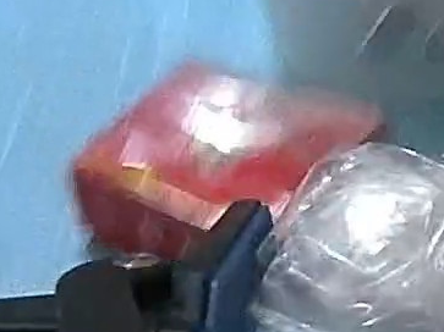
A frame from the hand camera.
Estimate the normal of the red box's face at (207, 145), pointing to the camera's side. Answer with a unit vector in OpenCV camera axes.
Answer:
x=-0.20, y=-0.69, z=-0.69
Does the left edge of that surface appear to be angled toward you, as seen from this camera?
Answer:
No.
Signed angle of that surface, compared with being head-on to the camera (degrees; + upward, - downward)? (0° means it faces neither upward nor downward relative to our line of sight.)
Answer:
47
